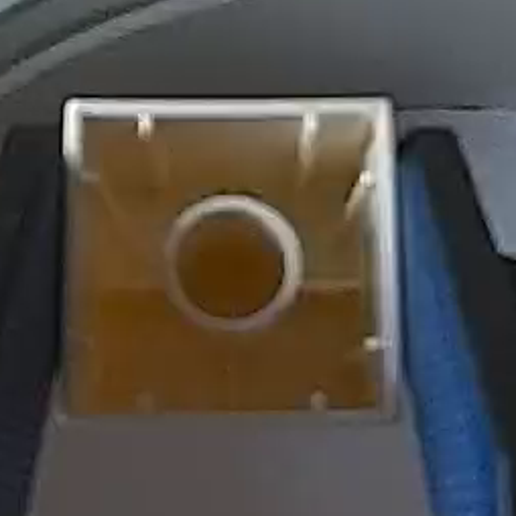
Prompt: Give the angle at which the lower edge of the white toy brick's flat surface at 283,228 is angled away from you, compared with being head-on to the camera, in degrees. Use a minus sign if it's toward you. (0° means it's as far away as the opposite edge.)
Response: -5

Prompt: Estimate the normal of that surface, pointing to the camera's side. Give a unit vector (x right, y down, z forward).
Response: x=0.01, y=-0.07, z=-1.00

